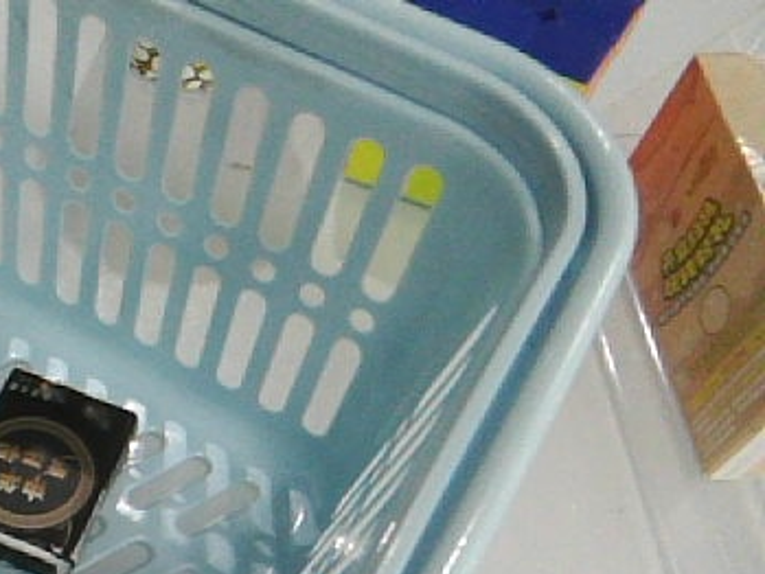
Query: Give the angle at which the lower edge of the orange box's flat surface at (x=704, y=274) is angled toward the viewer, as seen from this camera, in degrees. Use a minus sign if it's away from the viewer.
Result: 6
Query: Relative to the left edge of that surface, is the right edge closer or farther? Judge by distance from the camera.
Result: closer
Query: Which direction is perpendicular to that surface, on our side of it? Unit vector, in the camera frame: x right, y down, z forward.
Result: (-0.94, -0.04, -0.33)
